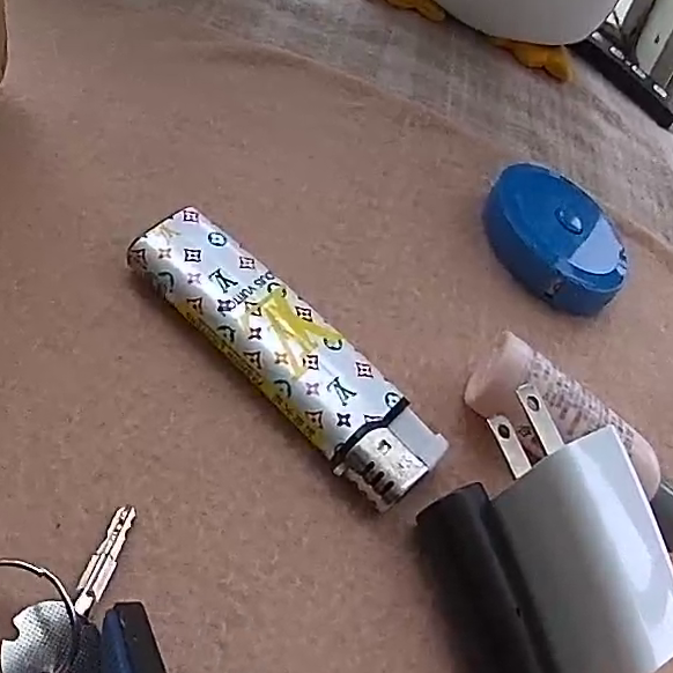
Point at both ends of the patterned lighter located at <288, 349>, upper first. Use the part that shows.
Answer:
<151, 221> and <416, 486>
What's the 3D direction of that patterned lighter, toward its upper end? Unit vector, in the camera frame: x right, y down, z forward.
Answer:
(-0.71, -0.68, 0.17)
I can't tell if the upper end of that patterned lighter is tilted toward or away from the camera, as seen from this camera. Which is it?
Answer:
away
